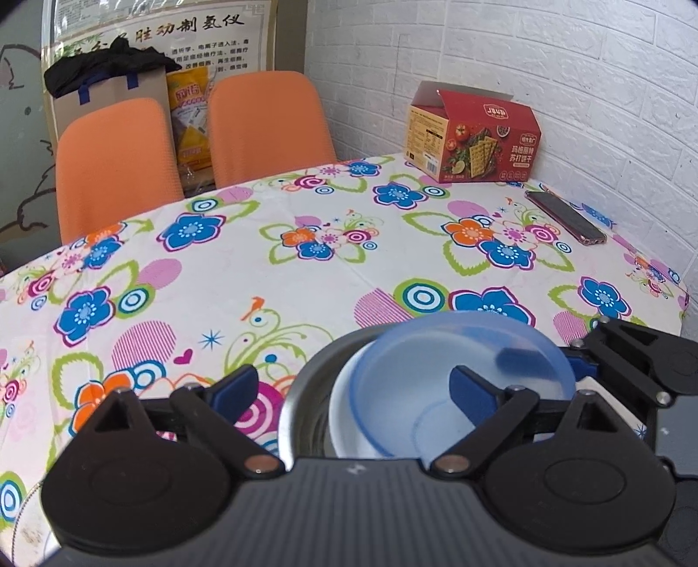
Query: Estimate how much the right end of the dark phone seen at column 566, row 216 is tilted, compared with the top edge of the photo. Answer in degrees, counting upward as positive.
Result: -38
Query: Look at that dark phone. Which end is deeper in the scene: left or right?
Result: Left
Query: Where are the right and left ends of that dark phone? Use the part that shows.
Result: column 602, row 246 and column 527, row 188
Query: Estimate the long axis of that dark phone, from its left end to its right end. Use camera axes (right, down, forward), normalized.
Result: (0.29, 0.63, -0.72)
